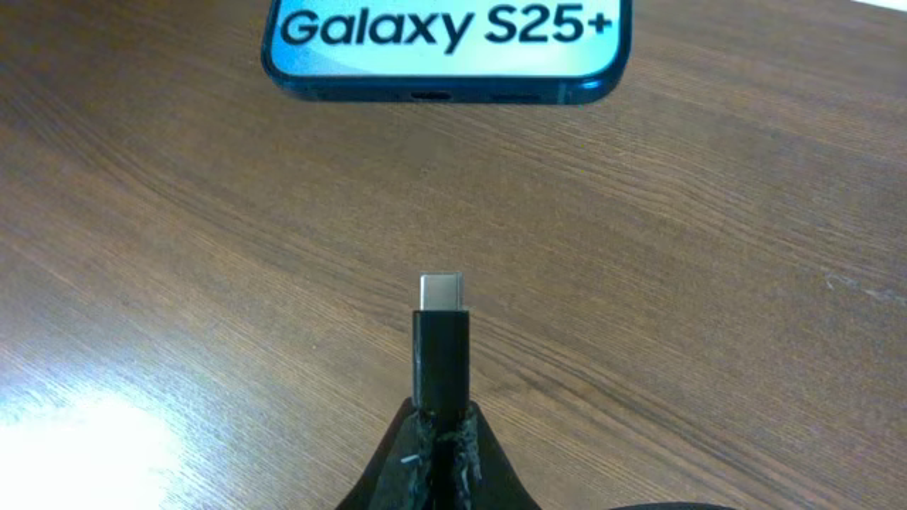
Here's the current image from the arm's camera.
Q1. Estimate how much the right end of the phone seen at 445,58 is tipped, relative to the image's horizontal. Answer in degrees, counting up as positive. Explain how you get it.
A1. Ends: right 629,57; left 262,61
Result: 1

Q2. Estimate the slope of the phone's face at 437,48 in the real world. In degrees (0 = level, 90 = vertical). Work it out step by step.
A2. Normal (right, down, forward): x=-0.12, y=-0.19, z=-0.98
Up: x=-0.14, y=-0.33, z=-0.93
Result: 9 degrees

